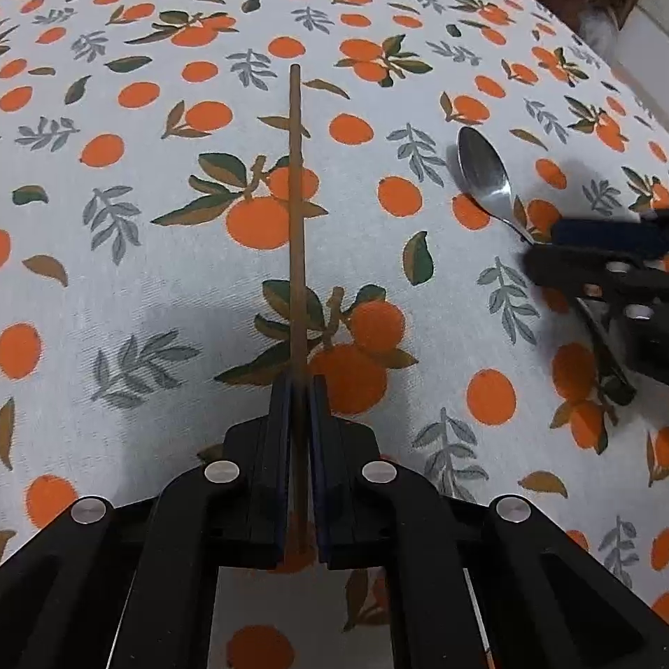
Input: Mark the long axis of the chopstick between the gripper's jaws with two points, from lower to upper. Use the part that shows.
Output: (302, 552) and (293, 64)
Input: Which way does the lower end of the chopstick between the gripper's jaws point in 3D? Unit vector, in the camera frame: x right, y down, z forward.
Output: x=0.05, y=0.92, z=-0.39
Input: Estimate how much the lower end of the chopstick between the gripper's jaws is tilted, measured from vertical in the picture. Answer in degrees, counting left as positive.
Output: -1
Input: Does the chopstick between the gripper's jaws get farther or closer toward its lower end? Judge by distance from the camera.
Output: closer
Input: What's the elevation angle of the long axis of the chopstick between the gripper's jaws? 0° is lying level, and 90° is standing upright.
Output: 4 degrees
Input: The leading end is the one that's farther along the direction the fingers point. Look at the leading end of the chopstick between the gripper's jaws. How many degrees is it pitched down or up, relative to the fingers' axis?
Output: up by 45 degrees
